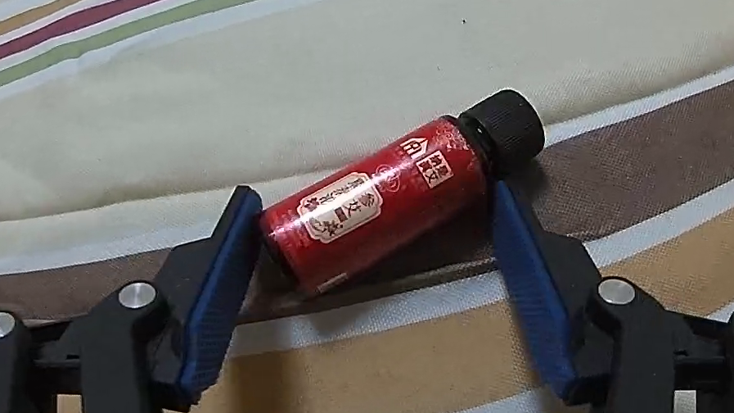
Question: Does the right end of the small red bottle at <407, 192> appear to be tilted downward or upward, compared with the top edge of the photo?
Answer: Up.

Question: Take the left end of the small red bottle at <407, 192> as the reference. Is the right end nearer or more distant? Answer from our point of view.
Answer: More distant.

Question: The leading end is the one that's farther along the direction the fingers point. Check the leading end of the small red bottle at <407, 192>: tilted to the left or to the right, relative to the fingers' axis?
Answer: Right.

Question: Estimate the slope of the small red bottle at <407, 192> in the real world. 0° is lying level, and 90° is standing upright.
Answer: 2°.

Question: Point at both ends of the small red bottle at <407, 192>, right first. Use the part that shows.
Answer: <535, 112> and <276, 265>

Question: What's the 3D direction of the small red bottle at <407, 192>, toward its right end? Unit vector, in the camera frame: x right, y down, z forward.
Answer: x=0.86, y=-0.49, z=0.14

